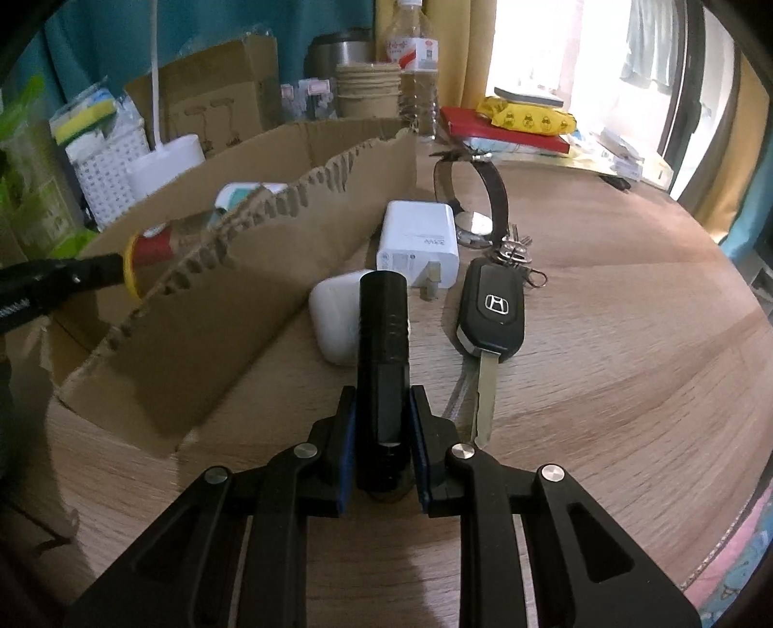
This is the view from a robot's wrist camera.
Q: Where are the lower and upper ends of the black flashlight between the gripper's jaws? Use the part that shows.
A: (383, 496) and (383, 270)
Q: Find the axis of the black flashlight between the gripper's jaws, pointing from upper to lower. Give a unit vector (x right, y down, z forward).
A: (0.01, 0.86, -0.51)
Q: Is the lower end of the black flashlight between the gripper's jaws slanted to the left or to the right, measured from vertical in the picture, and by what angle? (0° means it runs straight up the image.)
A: 0 deg
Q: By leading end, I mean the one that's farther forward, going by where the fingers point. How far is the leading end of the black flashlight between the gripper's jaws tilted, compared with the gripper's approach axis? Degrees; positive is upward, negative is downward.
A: 45
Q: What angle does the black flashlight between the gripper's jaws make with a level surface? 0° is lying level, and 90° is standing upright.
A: 8 deg
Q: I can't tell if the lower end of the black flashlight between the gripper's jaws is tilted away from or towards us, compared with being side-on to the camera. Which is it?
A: Towards us
